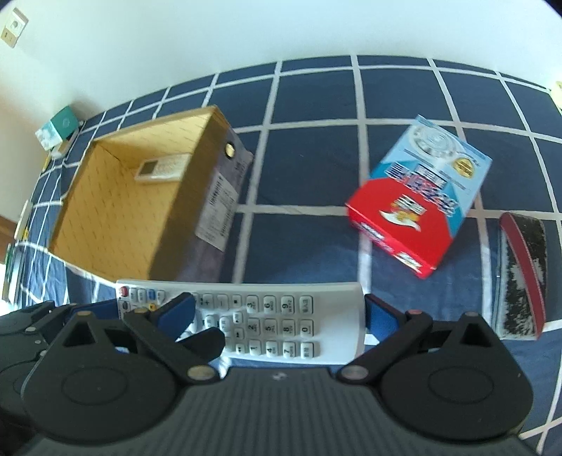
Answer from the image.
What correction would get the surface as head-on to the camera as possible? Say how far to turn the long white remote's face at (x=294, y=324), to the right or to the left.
Turn it 11° to the right.

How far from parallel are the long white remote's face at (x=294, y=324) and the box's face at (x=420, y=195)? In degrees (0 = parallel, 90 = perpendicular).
17°.

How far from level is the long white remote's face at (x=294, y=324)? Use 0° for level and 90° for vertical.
18°.

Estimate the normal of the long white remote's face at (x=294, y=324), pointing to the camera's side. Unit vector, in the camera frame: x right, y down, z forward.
(-0.23, -0.05, -0.97)

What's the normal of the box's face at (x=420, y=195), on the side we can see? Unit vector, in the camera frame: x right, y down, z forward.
(-0.31, -0.33, -0.89)

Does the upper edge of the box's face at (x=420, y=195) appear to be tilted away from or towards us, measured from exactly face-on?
Away from us.

